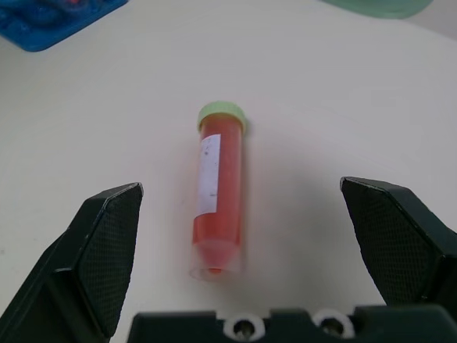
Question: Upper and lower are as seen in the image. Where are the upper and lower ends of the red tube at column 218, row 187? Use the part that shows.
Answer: column 223, row 101 and column 213, row 273

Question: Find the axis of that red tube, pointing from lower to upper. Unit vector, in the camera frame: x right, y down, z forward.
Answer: (0.04, -0.85, 0.52)

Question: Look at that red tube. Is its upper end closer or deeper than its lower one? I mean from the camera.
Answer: Deeper.

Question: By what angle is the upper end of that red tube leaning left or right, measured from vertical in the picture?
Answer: Right by 3°.

